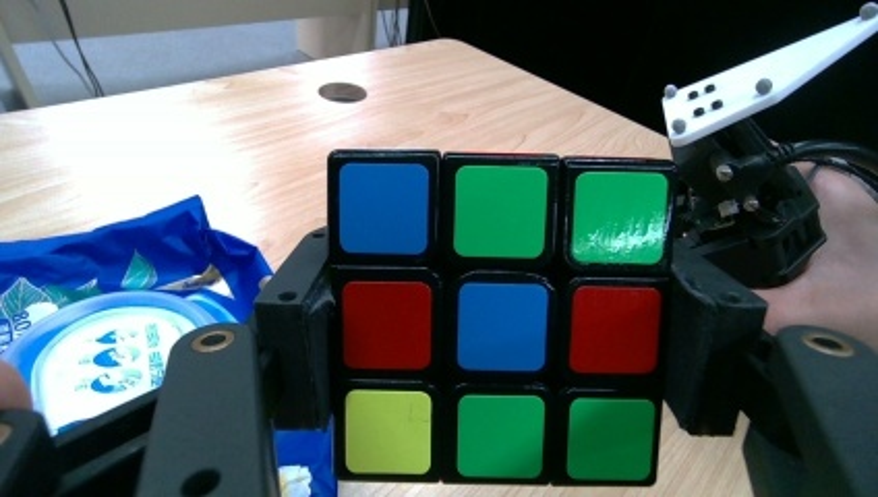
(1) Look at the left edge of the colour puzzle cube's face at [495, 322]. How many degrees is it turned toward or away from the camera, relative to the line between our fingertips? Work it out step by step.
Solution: Normal (right, down, forward): (-0.05, 0.04, -1.00)
Line between the fingertips: (1.00, 0.00, 0.00)
Result: away from the camera by 3 degrees
